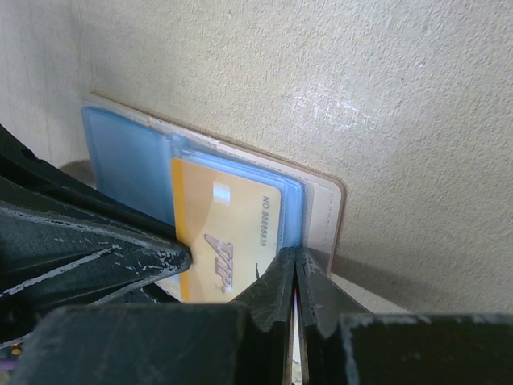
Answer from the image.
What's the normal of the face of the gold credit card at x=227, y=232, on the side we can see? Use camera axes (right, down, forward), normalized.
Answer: x=-0.51, y=0.37, z=-0.77
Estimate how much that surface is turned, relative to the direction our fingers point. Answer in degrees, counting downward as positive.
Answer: -22
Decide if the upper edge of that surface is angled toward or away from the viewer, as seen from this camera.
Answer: toward the viewer
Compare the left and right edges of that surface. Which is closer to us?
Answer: the right edge
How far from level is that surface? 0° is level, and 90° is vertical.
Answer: 8°
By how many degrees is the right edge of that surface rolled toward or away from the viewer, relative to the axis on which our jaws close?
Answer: 24° toward the viewer
